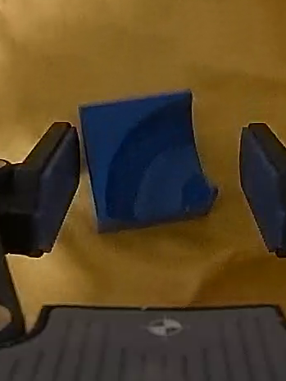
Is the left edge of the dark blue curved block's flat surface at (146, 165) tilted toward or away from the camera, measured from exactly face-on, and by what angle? 7 degrees toward.
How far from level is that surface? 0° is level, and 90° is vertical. 17 degrees.
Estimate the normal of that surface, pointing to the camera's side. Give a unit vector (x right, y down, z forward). [0.11, 0.01, -0.99]
